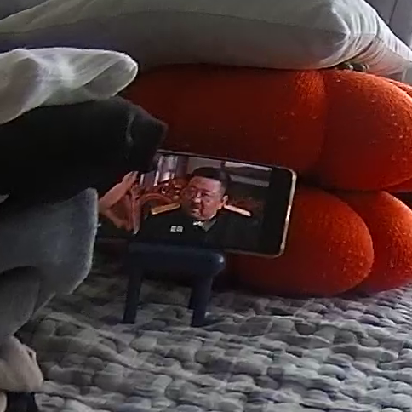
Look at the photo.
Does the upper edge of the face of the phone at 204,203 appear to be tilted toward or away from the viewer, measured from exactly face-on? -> away
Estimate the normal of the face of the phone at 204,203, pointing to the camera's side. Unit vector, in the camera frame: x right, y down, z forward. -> (0.12, -0.34, -0.93)
